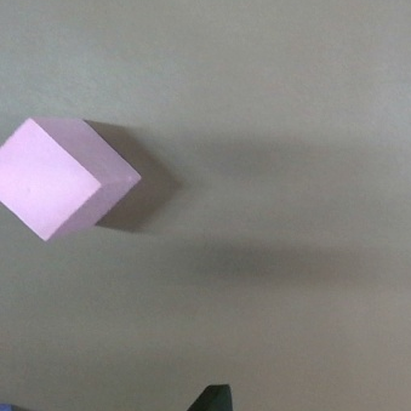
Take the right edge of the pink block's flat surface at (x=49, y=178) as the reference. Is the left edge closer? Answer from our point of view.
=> No
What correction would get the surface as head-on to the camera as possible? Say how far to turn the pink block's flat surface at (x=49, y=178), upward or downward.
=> Turn it up by 7°
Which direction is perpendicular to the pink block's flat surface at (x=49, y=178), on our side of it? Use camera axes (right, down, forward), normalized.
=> x=-0.33, y=0.14, z=-0.93
